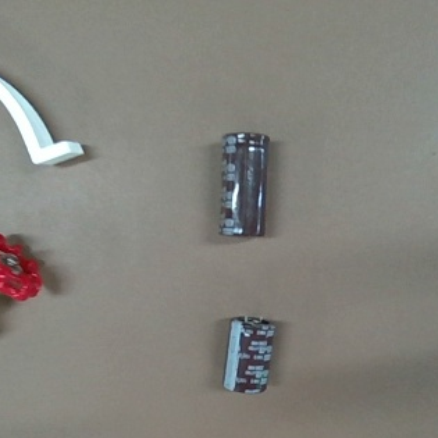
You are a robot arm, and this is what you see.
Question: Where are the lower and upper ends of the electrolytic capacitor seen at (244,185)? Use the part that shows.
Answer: (243,236) and (244,132)

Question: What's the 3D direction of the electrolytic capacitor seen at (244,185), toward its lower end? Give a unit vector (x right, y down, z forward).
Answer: [0.00, 1.00, -0.01]

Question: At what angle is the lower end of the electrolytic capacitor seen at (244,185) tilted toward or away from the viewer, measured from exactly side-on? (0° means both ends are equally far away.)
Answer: 4 deg toward

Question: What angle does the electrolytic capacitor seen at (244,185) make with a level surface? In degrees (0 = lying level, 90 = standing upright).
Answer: 0 deg

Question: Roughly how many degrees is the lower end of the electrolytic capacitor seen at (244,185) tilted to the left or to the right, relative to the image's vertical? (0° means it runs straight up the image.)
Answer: 0 deg

